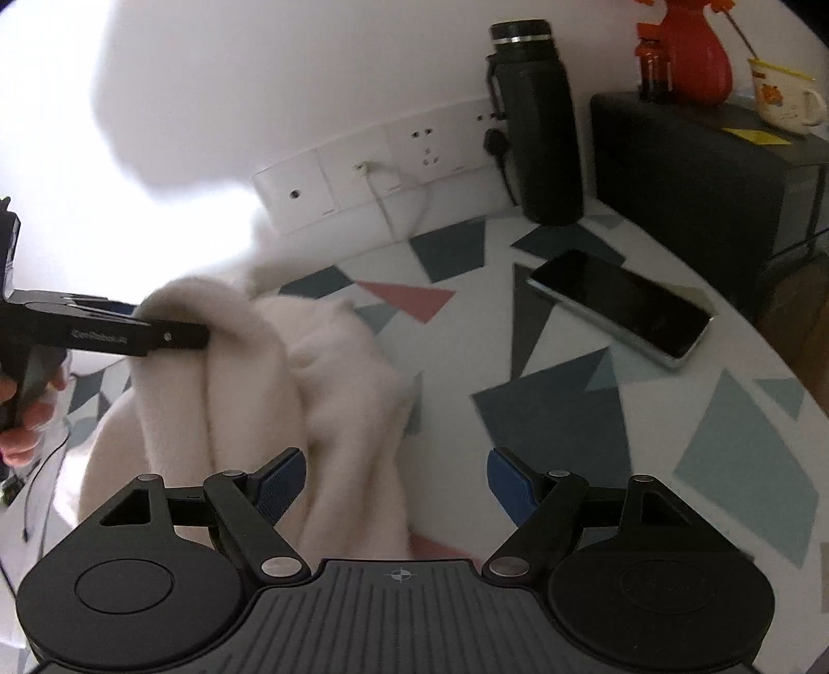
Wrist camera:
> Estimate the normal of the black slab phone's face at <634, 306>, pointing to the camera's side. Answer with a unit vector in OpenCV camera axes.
[-0.25, -0.72, -0.65]
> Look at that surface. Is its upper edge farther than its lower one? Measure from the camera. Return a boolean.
true
